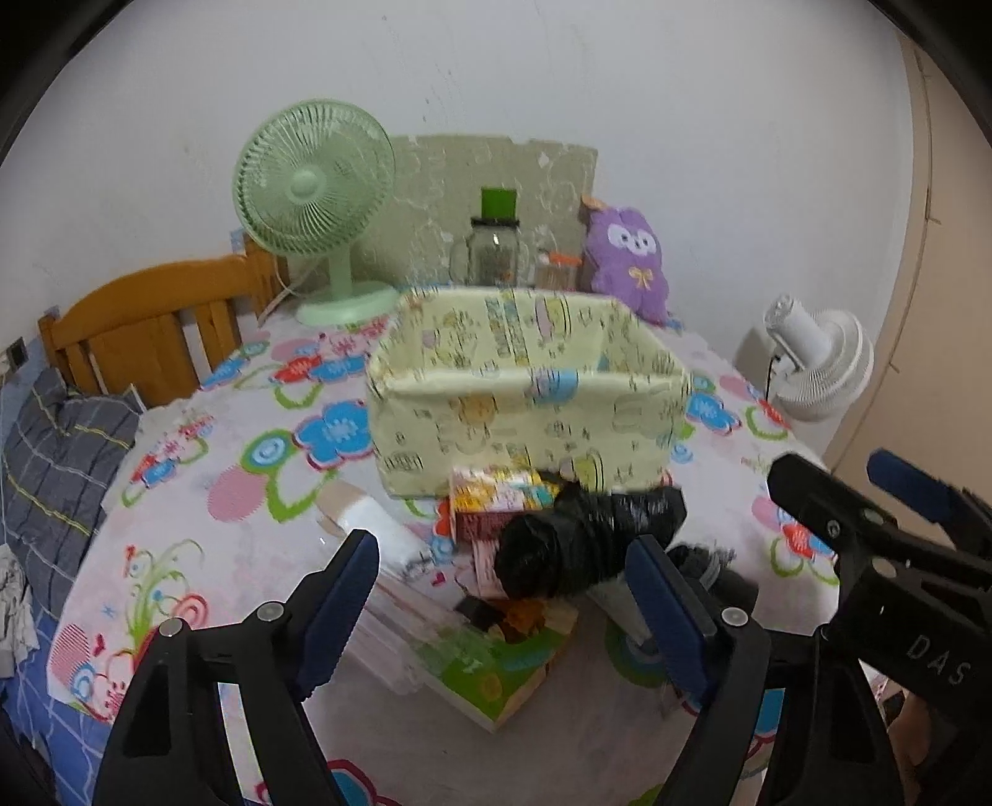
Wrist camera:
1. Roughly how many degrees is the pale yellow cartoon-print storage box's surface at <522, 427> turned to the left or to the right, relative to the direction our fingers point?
6° right.
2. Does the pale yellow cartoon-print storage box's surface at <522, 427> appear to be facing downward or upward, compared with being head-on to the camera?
Down.
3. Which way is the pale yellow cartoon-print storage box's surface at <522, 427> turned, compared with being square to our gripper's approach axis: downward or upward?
Down.
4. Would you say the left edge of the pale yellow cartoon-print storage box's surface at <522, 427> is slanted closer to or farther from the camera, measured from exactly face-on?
Closer.
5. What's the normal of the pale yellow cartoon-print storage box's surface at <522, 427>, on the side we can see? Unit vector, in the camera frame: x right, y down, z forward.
(0.09, 0.57, -0.82)
